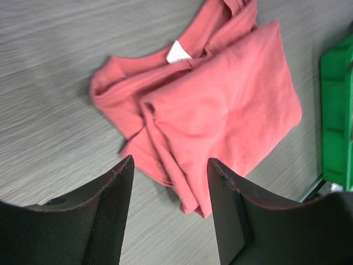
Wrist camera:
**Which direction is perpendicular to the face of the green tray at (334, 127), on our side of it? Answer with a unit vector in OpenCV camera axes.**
x=-0.84, y=0.47, z=-0.27

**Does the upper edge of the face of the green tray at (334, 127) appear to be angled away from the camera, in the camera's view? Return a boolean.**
false

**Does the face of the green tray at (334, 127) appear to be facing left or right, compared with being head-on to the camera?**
left

